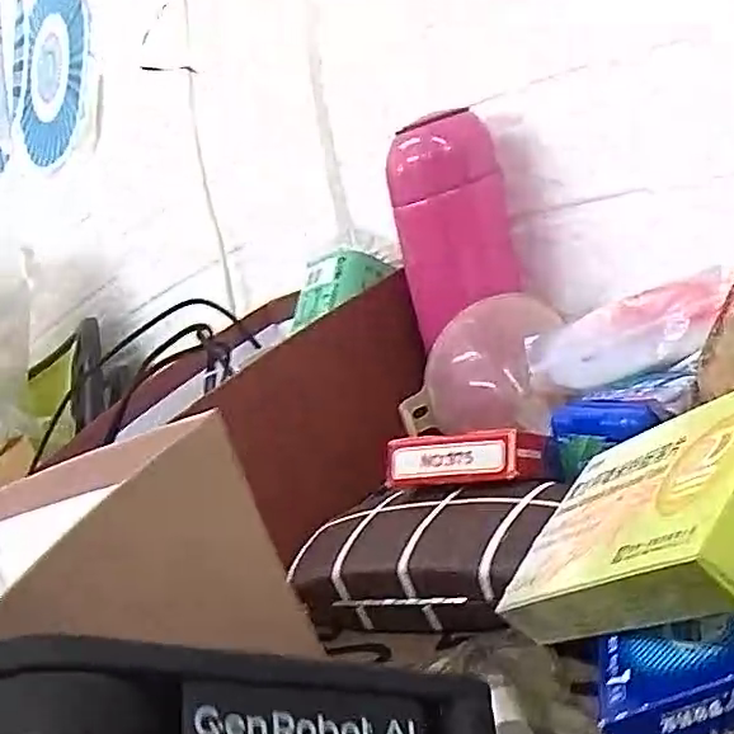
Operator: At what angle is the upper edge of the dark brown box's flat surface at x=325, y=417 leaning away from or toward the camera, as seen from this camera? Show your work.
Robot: Normal (right, down, forward): x=0.64, y=-0.09, z=-0.76
Result: Away by 5 degrees.
